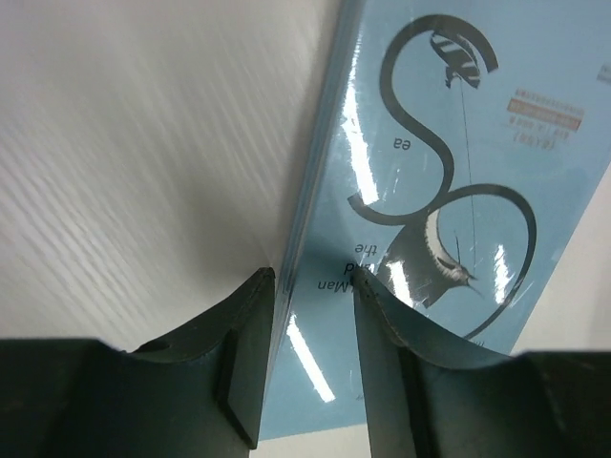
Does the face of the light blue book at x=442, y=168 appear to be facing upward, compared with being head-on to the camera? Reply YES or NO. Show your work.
Normal (right, down, forward): x=0.32, y=0.41, z=-0.86
Result: NO
